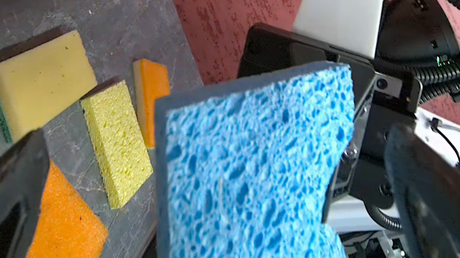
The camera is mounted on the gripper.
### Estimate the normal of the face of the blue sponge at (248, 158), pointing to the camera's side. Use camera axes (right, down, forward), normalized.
(0.50, 0.27, -0.82)

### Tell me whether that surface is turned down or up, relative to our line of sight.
Down

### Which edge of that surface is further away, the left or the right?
Right

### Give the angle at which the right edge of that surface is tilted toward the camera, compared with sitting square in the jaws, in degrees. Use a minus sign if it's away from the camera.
-27

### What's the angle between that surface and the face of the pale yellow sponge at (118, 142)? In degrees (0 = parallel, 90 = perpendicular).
46°

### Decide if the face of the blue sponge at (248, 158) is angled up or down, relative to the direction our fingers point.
Up

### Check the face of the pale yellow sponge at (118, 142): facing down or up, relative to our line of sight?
Up

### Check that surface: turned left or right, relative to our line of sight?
Right

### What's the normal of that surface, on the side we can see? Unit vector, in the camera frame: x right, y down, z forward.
(0.89, -0.25, -0.39)

